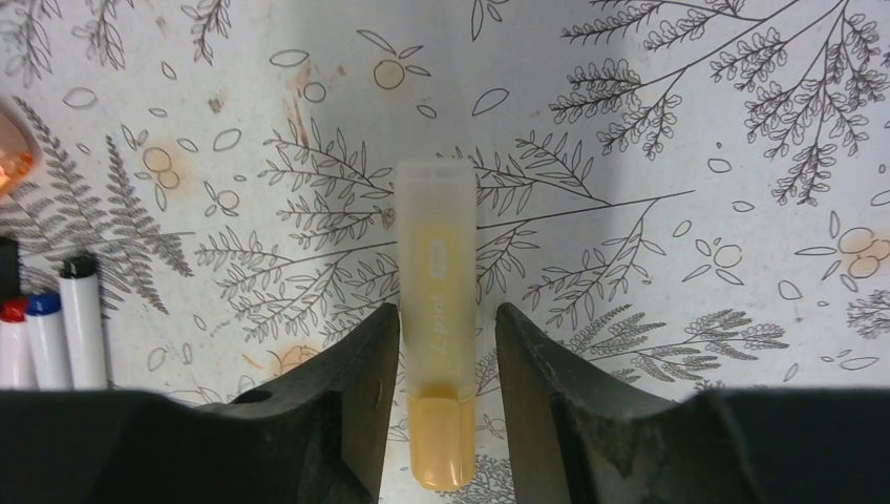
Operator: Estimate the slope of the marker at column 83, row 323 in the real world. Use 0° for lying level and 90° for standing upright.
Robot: 1°.
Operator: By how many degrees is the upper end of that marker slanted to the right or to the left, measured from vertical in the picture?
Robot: 7° to the left.
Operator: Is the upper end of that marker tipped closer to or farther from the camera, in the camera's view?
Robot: Closer to the camera.
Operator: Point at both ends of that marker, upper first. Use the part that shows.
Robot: column 75, row 255 and column 91, row 391
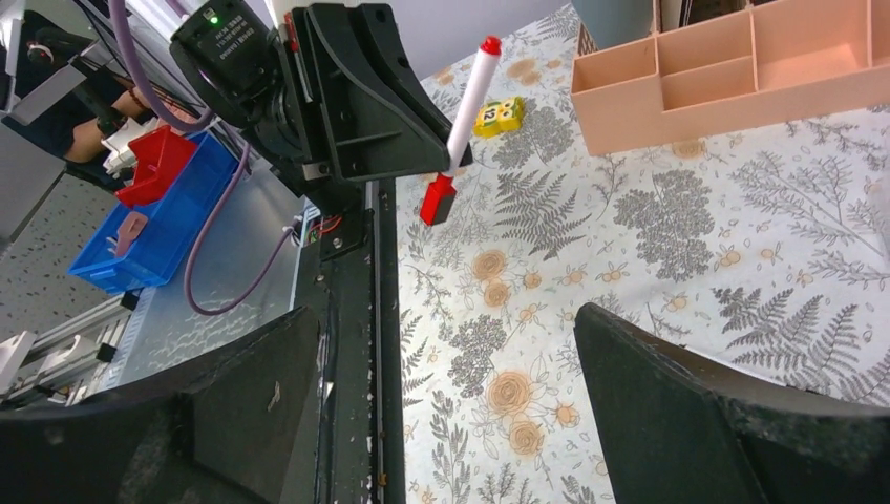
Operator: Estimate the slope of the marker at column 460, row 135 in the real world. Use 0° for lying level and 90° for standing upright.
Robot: 48°.
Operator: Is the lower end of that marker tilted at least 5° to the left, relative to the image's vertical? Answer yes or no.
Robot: Yes.
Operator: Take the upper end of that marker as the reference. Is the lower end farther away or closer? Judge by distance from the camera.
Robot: Farther away.
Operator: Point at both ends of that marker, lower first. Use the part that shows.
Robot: column 429, row 225 and column 494, row 36
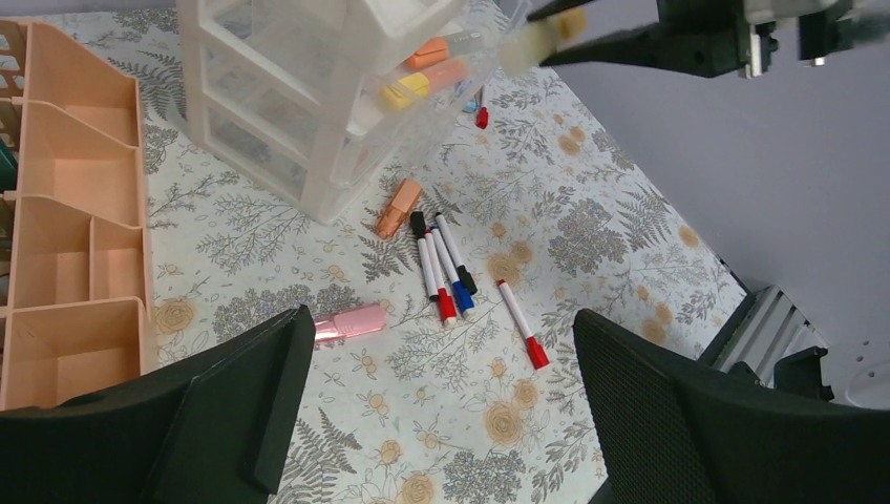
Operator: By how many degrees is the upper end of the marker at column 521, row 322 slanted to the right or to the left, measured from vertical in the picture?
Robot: 26° to the left.
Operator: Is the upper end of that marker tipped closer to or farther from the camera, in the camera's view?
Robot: Farther from the camera.
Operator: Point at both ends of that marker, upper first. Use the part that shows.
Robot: column 500, row 280 and column 543, row 366
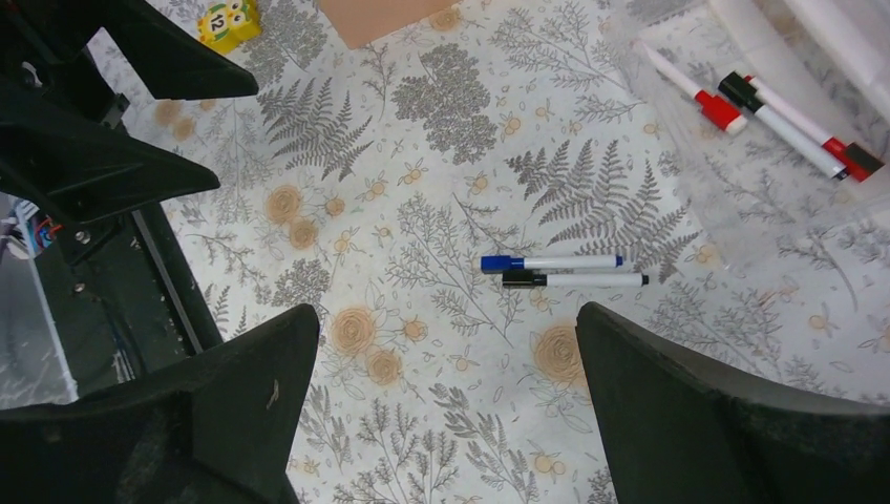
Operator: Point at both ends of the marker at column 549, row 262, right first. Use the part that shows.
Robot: column 622, row 261 and column 481, row 264
